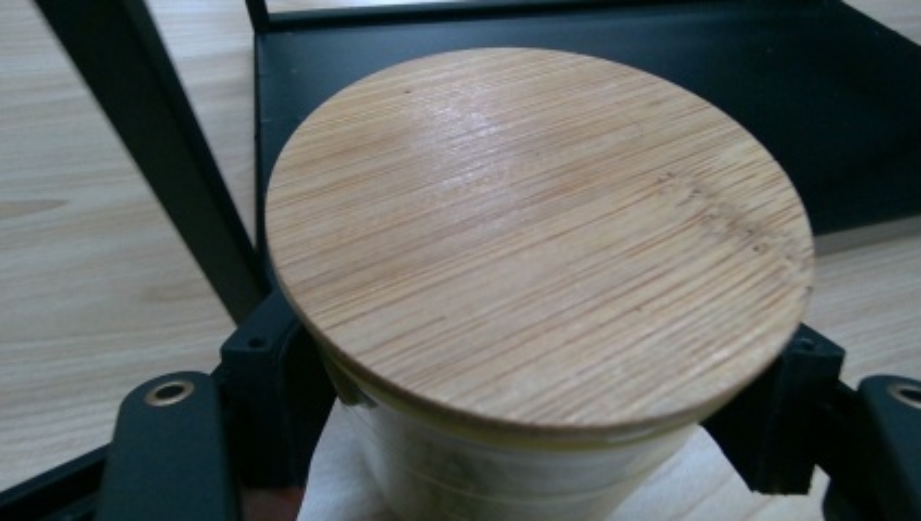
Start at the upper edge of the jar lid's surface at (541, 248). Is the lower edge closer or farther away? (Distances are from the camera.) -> Closer
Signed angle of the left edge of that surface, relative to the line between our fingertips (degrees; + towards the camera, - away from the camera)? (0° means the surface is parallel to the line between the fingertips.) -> 2
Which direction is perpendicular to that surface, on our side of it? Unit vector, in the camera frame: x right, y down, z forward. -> [0.03, -0.61, -0.79]
